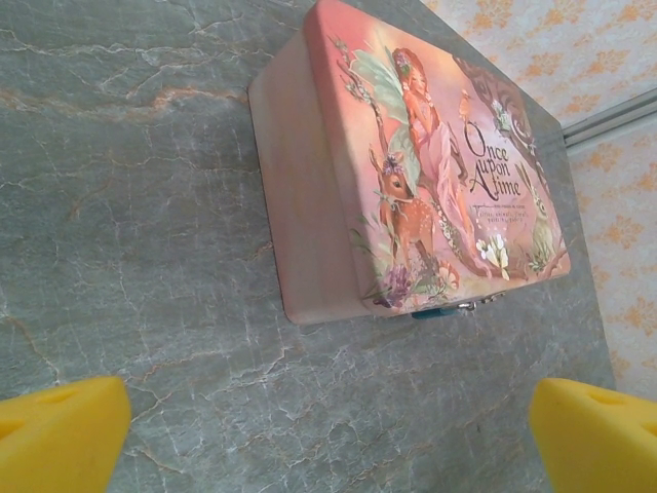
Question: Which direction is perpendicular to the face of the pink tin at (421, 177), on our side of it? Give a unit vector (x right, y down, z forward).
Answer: [0.63, -0.24, -0.74]

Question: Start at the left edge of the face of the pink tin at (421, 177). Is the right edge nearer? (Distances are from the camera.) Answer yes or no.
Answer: No

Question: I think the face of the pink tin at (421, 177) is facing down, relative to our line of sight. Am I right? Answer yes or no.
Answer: No

